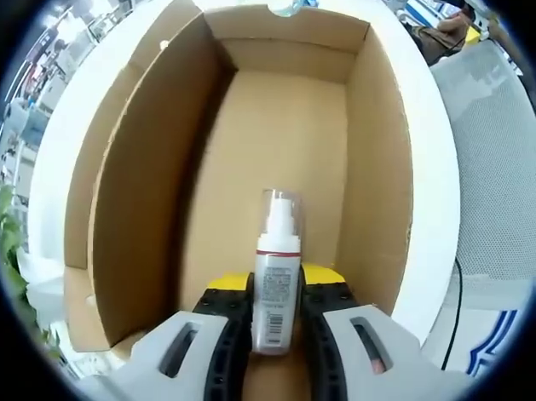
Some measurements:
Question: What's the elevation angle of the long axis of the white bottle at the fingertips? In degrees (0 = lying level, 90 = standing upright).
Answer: 9°

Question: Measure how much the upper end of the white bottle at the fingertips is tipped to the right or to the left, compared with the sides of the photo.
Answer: right by 6°

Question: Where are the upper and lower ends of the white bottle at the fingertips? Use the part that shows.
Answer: [284, 190] and [268, 354]

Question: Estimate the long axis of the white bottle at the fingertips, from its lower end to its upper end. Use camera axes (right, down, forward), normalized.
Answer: [0.10, -0.96, 0.27]

